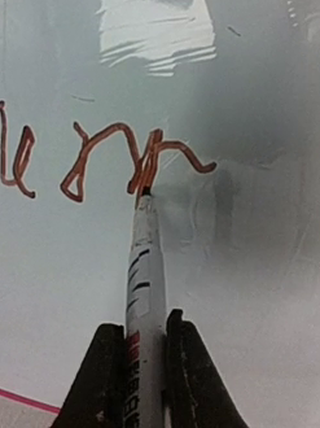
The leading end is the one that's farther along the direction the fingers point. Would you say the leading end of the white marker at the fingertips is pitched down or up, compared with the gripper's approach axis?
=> Down.
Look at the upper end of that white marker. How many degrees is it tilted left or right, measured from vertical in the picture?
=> 0 degrees.
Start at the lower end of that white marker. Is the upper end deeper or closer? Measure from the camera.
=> Deeper.
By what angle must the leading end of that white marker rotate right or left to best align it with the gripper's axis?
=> 0 degrees.
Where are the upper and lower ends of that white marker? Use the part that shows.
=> (x=145, y=188) and (x=145, y=427)
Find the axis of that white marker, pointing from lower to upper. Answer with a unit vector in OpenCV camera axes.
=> [-0.03, -0.39, 0.92]
